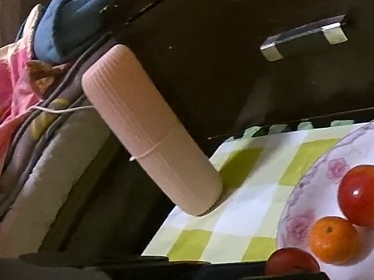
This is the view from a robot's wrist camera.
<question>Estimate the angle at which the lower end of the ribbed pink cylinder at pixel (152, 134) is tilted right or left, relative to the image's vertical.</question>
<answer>37° right</answer>
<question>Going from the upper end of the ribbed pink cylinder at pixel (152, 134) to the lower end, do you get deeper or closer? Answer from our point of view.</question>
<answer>Deeper</answer>
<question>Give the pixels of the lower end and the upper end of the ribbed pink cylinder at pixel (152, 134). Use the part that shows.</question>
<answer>(211, 207) and (100, 58)</answer>
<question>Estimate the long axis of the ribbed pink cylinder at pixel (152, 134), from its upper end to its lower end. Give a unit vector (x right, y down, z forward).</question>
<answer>x=0.59, y=0.74, z=0.33</answer>
